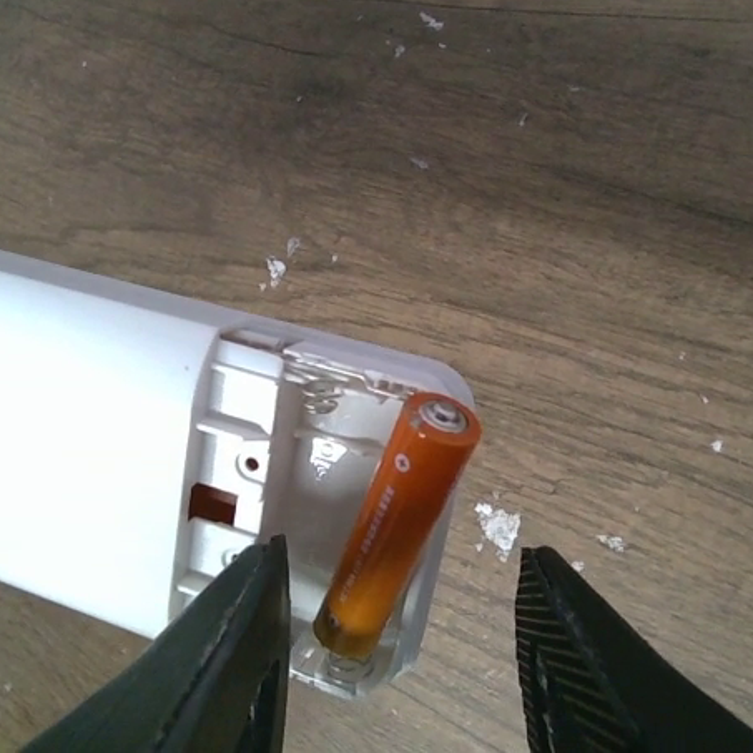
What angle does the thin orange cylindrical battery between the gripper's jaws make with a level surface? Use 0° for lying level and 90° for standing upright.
13 degrees.

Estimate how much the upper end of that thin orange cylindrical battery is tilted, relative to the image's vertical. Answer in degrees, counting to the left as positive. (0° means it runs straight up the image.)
-23

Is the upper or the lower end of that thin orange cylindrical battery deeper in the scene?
Lower.

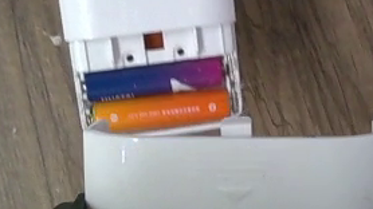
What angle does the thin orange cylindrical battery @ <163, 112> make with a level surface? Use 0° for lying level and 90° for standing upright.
4 degrees.

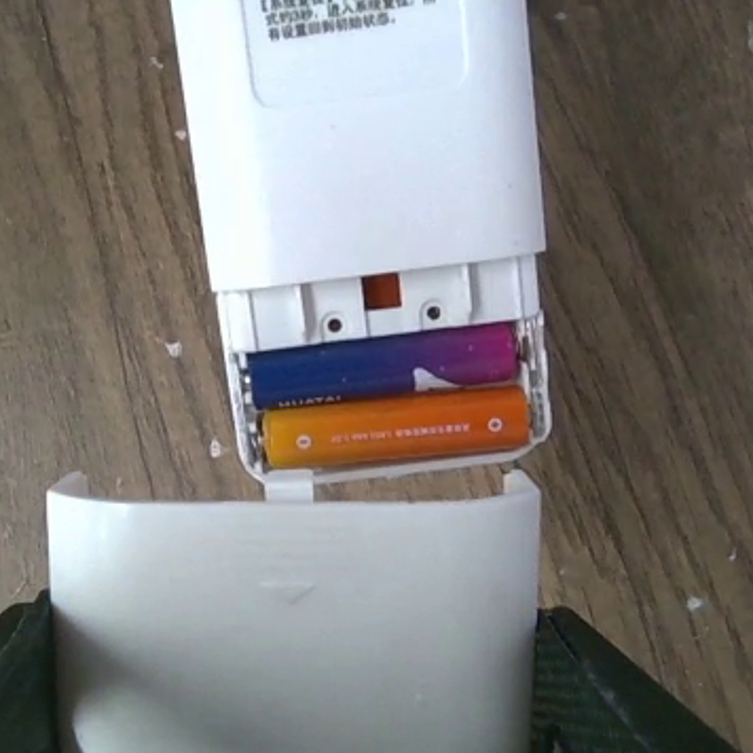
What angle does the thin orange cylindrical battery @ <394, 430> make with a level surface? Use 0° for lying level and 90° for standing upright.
3 degrees.

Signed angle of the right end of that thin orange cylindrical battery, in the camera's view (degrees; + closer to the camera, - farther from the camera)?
-1

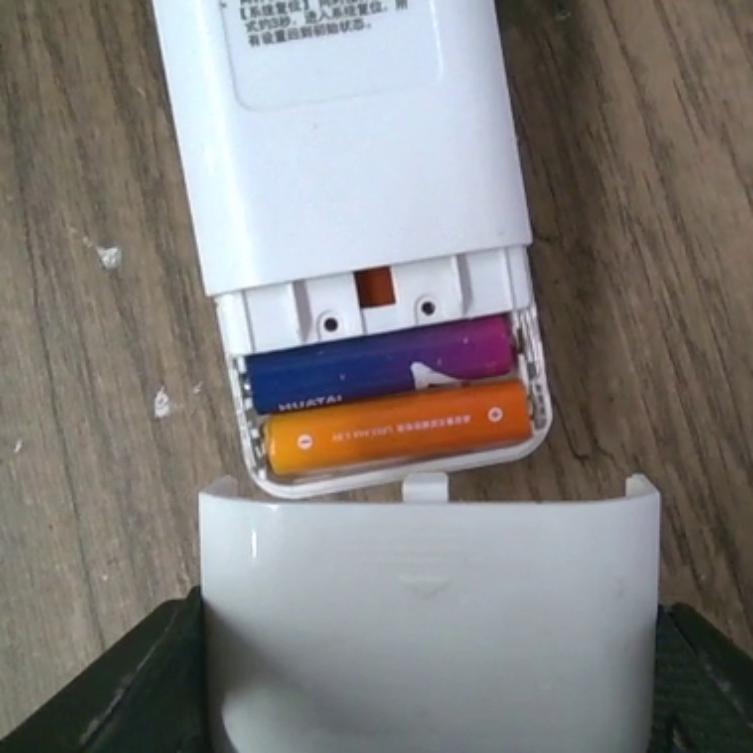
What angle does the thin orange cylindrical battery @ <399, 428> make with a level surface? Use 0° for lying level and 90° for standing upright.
1 degree.

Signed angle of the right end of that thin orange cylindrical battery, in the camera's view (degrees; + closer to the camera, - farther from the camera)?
1

